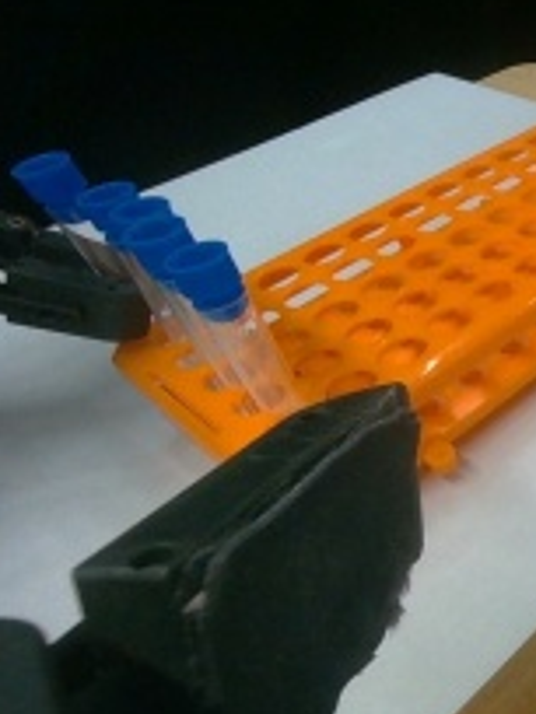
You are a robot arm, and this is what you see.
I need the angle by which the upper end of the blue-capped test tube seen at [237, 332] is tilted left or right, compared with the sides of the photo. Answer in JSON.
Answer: {"direction": "left", "degrees": 29}
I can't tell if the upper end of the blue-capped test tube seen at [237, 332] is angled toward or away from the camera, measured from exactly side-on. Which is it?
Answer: Toward
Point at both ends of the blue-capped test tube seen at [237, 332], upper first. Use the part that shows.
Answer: [188, 246] and [282, 413]
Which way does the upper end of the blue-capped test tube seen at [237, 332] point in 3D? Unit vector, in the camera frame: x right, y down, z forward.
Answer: [-0.32, -0.68, -0.67]
